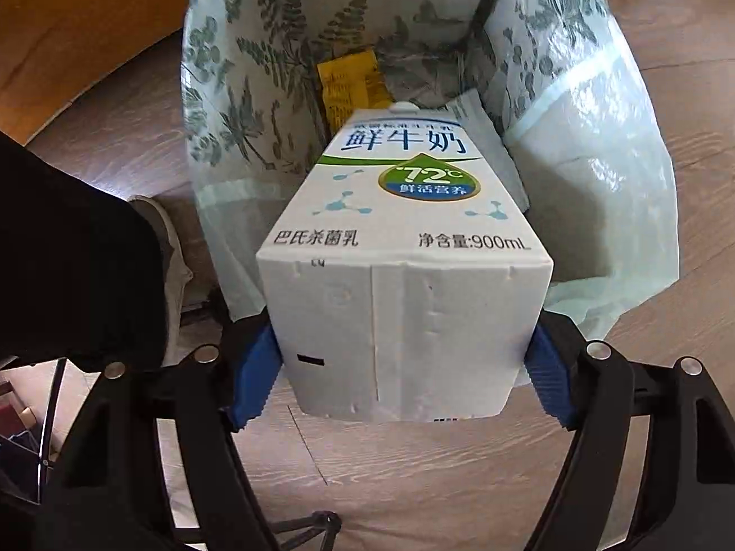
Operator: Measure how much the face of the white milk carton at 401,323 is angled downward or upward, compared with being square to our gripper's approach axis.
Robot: 5 degrees downward
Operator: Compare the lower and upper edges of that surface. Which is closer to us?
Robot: the upper edge
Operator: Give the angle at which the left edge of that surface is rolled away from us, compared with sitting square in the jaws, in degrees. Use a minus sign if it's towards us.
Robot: 1
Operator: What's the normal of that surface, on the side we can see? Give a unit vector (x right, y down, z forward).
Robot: x=-0.10, y=0.55, z=-0.83
